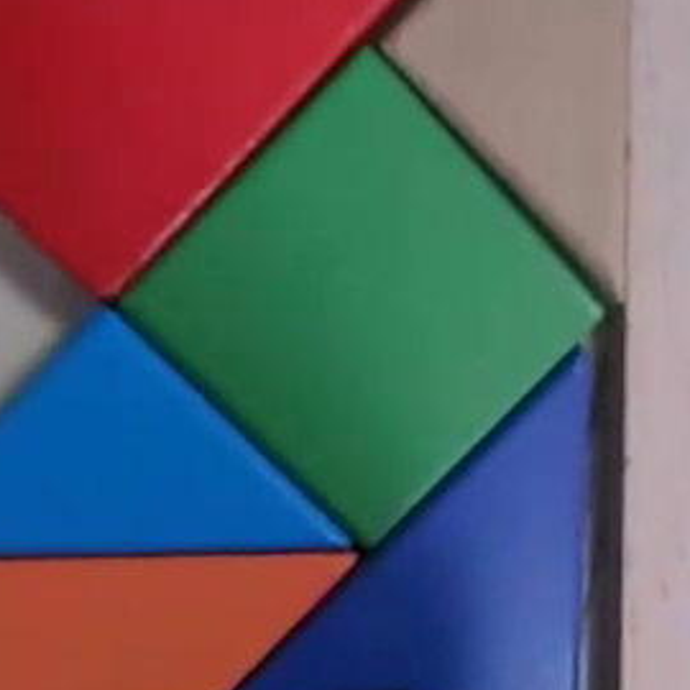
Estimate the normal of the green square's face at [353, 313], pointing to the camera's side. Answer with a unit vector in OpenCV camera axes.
[0.01, -0.02, -1.00]
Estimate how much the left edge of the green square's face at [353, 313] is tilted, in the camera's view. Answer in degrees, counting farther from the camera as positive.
-1
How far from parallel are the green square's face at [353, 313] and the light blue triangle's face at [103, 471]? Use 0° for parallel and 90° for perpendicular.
1 deg
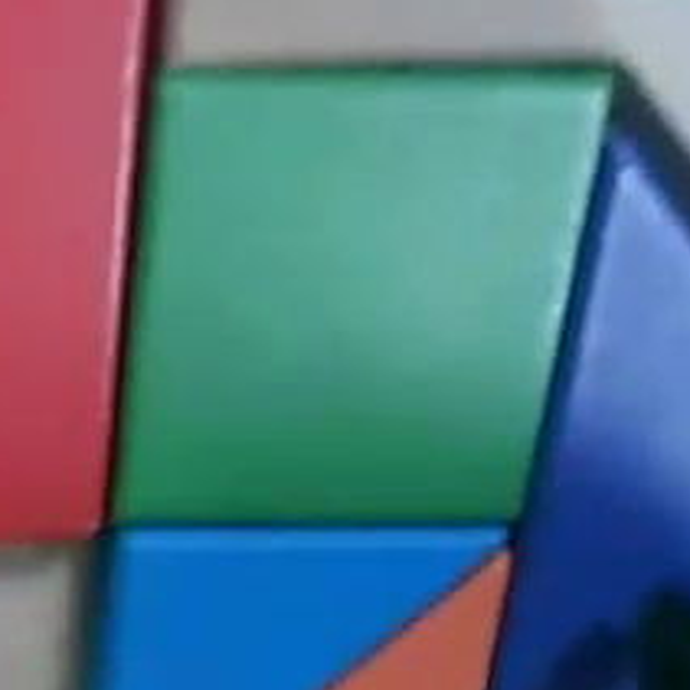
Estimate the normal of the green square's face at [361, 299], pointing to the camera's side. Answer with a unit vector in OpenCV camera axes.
[0.37, 0.13, -0.92]
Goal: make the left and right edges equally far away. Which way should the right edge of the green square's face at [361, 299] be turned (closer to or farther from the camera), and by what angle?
turn it 22 deg closer to the camera
